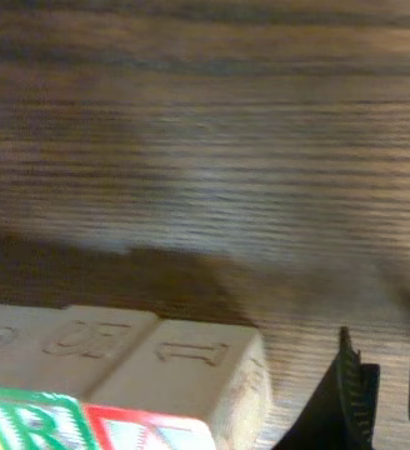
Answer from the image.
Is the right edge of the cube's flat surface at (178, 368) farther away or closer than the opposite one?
Closer.
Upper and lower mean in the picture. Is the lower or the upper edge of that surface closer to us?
Lower.
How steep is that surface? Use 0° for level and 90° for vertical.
90°.
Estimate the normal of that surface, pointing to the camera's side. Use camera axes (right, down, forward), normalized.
x=-0.10, y=-0.90, z=-0.42
